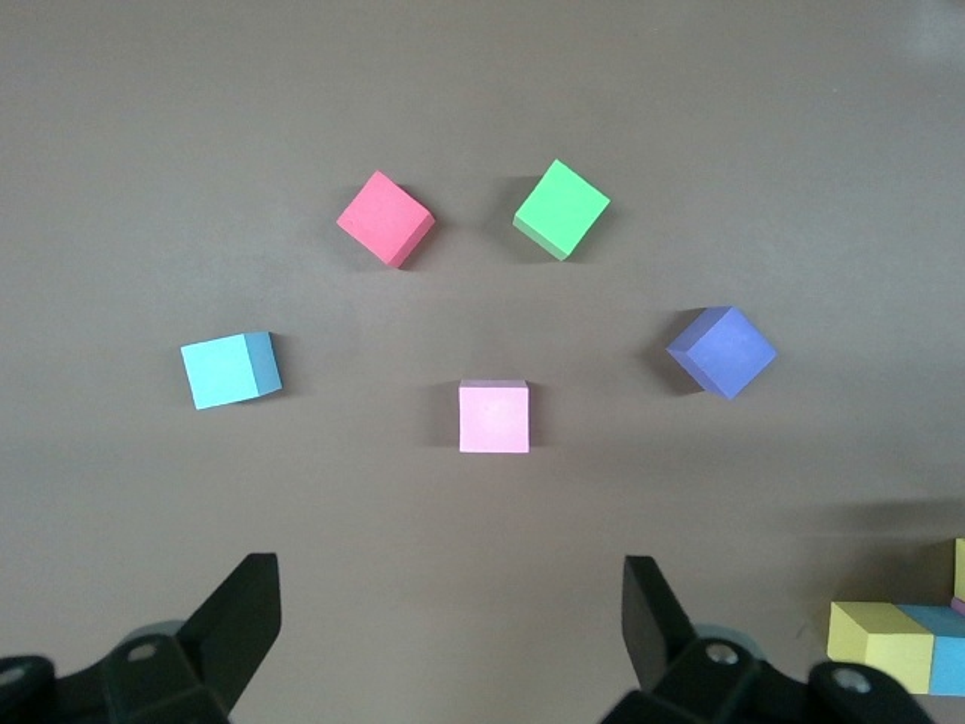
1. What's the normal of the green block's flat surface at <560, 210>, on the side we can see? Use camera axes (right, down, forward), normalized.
x=0.02, y=0.11, z=-0.99
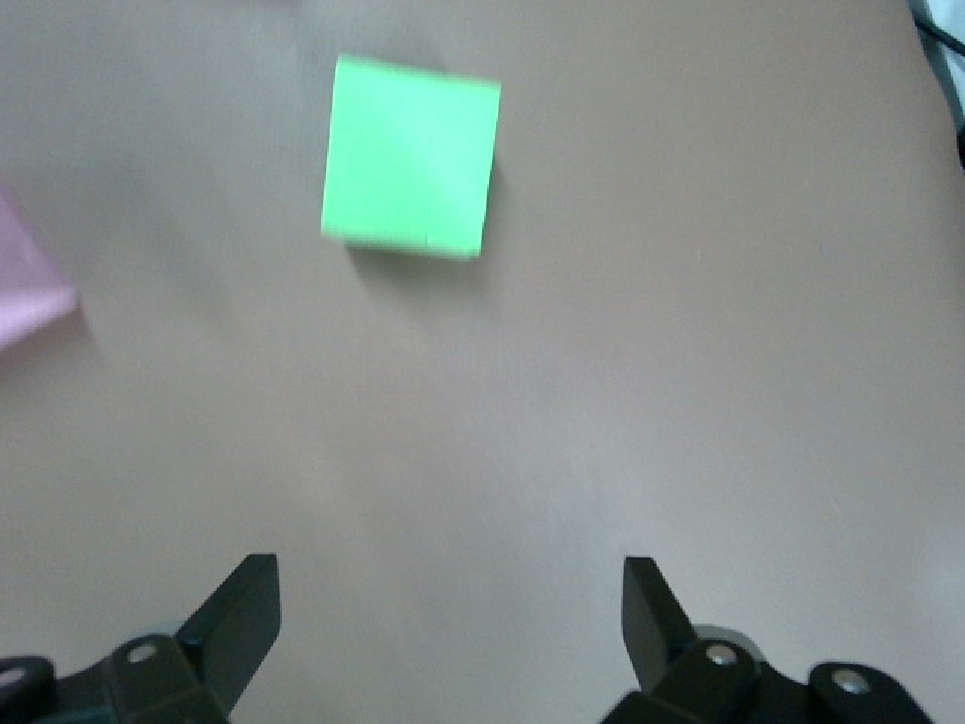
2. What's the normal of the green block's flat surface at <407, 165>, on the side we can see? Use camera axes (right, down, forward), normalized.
x=0.12, y=0.19, z=-0.97
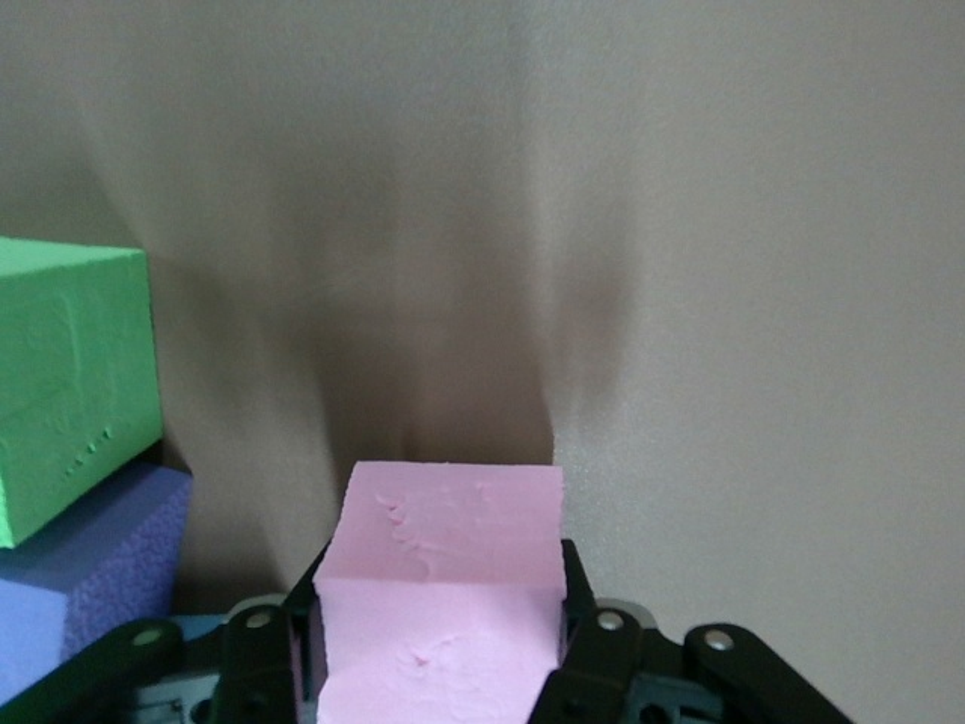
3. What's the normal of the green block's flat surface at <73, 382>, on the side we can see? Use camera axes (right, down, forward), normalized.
x=0.99, y=0.08, z=-0.08
